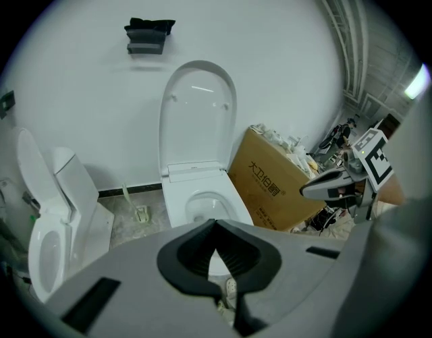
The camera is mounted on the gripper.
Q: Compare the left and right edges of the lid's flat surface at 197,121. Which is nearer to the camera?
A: Left
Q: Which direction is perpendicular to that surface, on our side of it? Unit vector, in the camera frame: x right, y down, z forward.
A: x=0.46, y=0.51, z=-0.73
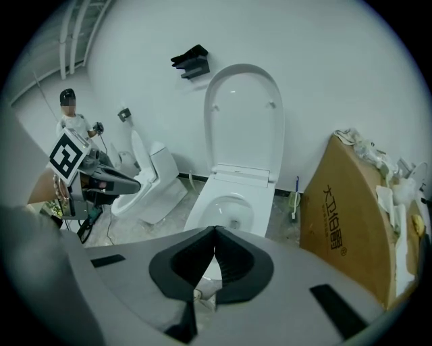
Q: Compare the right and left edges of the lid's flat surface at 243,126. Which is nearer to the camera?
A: Right
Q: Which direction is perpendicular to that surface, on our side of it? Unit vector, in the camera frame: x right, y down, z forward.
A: x=-0.43, y=0.51, z=-0.75
